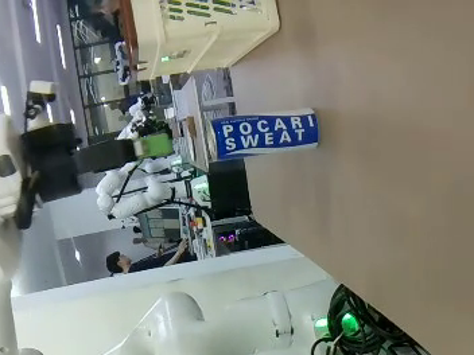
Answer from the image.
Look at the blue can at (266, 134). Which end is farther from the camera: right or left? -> the right end
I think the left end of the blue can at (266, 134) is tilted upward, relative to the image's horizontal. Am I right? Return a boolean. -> false
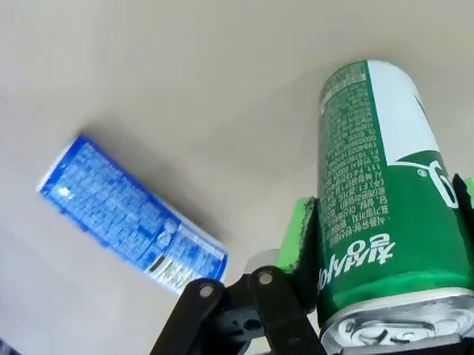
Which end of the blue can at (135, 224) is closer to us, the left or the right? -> the left end
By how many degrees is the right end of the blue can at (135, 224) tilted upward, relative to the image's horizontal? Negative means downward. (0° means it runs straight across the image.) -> -35
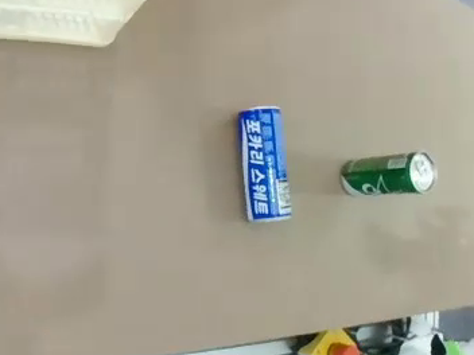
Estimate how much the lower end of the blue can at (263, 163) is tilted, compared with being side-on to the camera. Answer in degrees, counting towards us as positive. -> 3
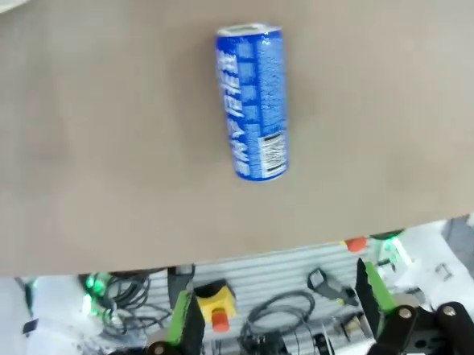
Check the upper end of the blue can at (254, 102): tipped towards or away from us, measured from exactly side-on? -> towards us
